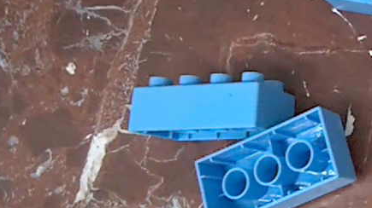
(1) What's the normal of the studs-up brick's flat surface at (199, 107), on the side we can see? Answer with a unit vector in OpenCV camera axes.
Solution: (-0.63, -0.16, -0.76)
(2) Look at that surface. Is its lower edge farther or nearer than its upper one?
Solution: nearer
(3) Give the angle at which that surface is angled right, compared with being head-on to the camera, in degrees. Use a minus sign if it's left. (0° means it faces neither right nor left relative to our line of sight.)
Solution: -39
